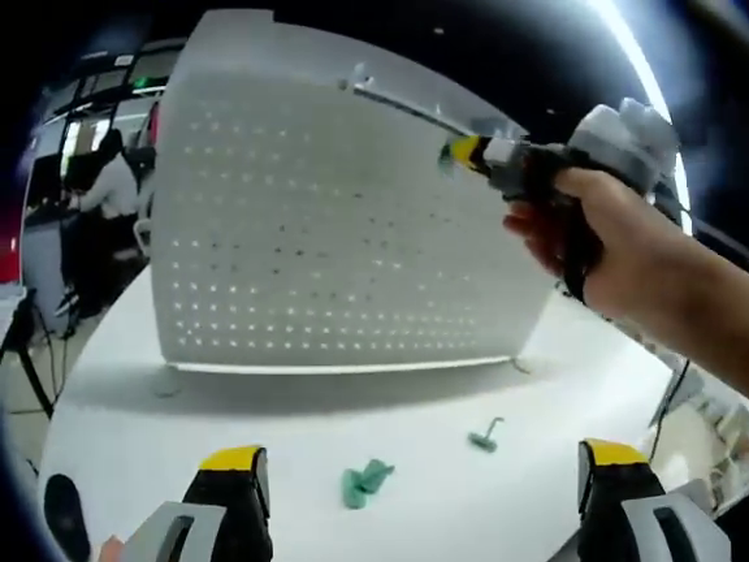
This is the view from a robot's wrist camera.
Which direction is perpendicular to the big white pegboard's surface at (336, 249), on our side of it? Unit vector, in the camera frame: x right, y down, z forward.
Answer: (0.33, 0.40, -0.86)
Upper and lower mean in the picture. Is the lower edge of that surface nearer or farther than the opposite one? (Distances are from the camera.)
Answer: farther
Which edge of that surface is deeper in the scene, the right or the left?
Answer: right
